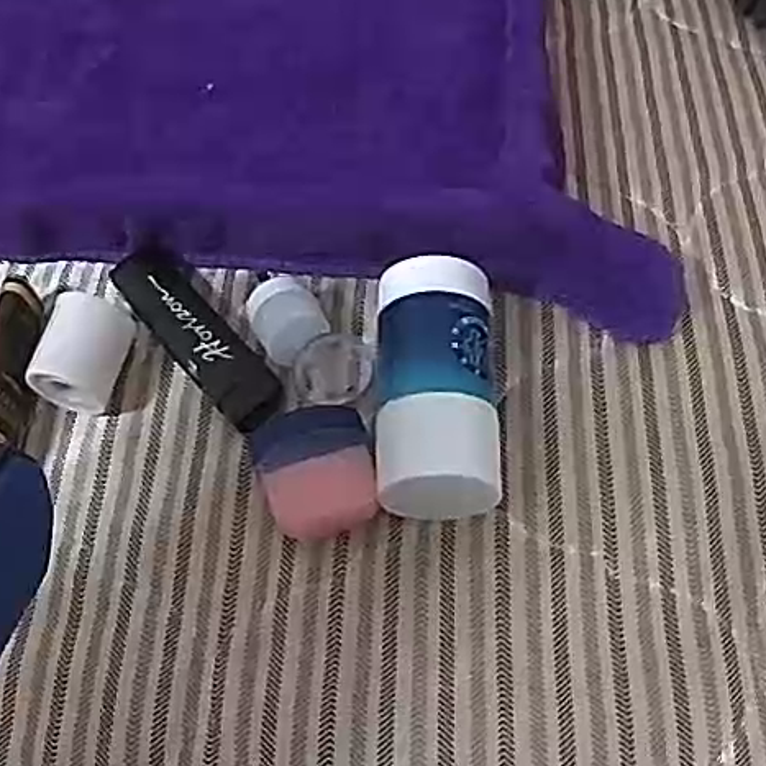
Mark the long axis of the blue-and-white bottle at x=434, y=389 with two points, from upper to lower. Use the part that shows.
x=426, y=256 and x=444, y=521
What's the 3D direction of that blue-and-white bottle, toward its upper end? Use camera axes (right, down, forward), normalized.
[-0.03, -0.90, 0.43]
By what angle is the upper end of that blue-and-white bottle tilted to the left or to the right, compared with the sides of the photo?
4° to the left
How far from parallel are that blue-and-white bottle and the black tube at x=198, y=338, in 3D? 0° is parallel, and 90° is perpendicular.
38°
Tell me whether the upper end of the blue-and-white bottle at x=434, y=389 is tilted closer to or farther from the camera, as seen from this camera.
Farther from the camera
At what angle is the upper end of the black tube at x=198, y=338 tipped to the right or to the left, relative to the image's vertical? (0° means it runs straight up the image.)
39° to the left
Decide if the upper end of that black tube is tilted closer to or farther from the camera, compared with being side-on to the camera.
Farther from the camera
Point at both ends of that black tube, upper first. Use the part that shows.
x=130, y=253 and x=267, y=421
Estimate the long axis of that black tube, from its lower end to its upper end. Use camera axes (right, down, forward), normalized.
[-0.63, -0.66, 0.40]
